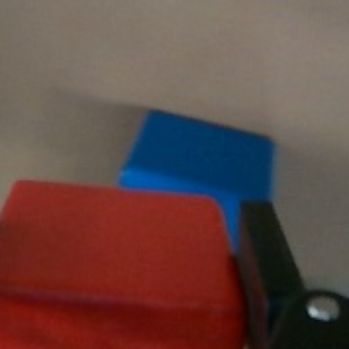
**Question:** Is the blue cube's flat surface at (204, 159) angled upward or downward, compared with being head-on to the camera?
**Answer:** Up.

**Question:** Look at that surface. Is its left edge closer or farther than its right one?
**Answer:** Closer.

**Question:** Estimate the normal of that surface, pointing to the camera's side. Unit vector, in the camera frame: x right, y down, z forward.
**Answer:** x=0.20, y=-0.84, z=-0.50

